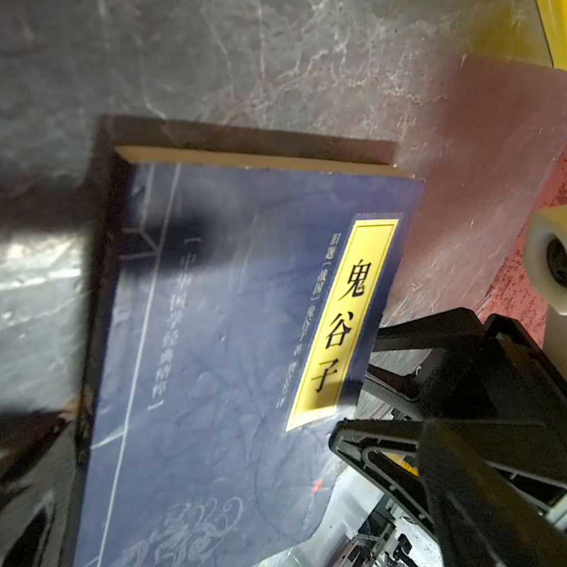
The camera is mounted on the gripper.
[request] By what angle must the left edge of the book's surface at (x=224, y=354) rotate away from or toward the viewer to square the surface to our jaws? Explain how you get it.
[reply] Normal (right, down, forward): [0.67, 0.49, -0.56]
Line between the fingertips: [0.99, -0.01, 0.11]
Result: turn it away from the viewer by 37°
